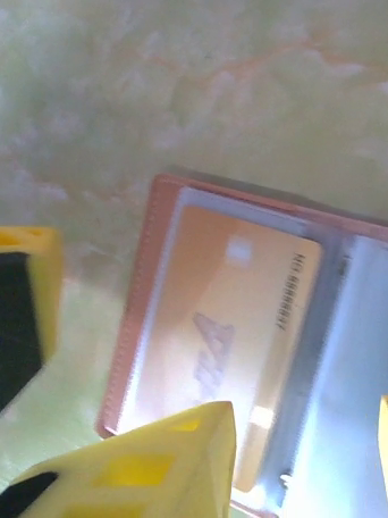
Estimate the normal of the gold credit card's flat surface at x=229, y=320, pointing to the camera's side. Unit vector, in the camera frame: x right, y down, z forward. [-0.59, -0.08, -0.80]
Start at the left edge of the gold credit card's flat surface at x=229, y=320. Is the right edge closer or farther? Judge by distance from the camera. closer
